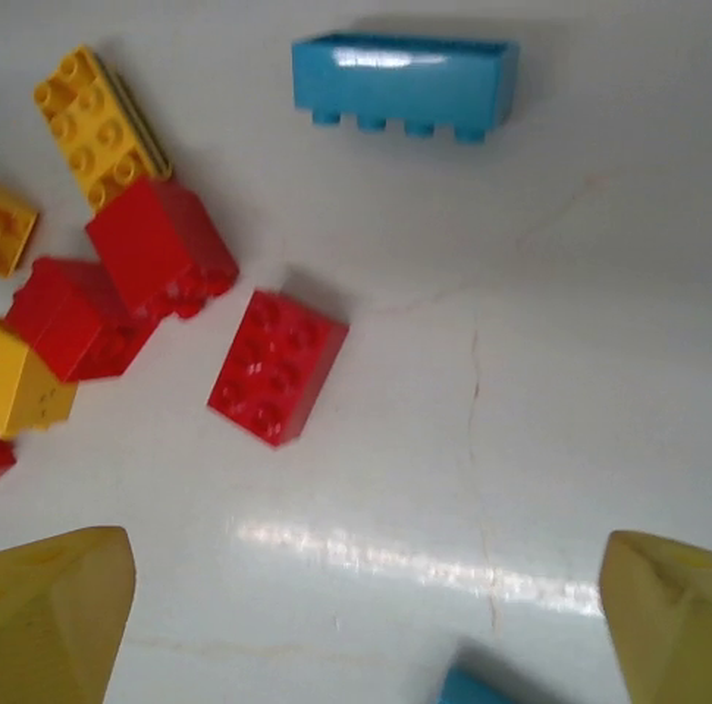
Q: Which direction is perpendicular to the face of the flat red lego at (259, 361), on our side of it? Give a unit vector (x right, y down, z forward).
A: x=-0.33, y=0.04, z=-0.94
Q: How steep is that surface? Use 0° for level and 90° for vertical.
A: 1°
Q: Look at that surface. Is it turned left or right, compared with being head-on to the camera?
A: left
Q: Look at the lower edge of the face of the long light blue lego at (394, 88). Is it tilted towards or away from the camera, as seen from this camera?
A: away from the camera
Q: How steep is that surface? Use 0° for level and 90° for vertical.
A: 28°
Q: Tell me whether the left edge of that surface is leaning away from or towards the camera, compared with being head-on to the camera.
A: away from the camera
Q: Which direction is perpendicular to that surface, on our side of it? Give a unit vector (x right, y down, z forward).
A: x=-0.40, y=0.51, z=-0.76
